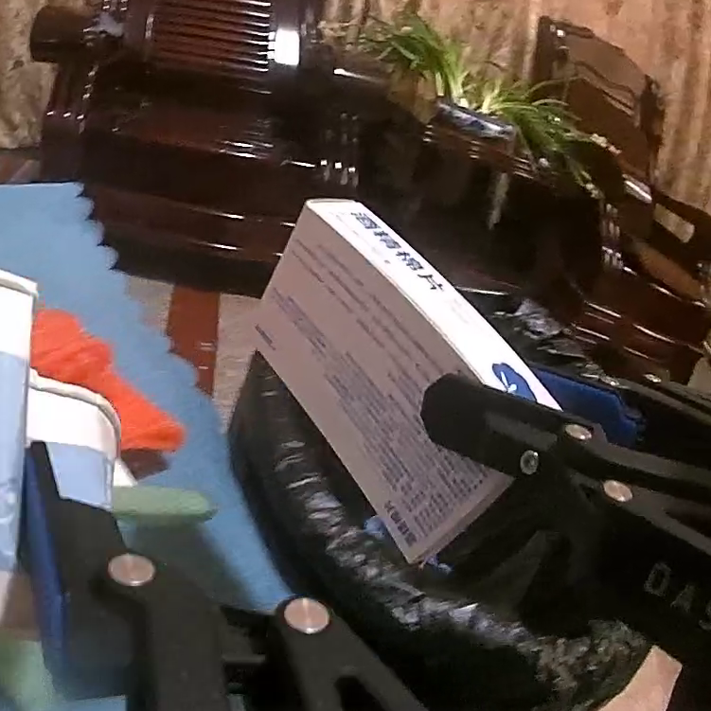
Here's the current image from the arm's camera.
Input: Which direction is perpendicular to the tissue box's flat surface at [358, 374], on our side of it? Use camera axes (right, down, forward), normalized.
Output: x=-0.54, y=0.12, z=-0.84
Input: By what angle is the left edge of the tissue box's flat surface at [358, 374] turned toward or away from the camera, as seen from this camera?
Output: 33 degrees away.
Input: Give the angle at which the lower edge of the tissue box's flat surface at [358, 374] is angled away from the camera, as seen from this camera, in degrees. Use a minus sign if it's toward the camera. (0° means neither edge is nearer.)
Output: 9
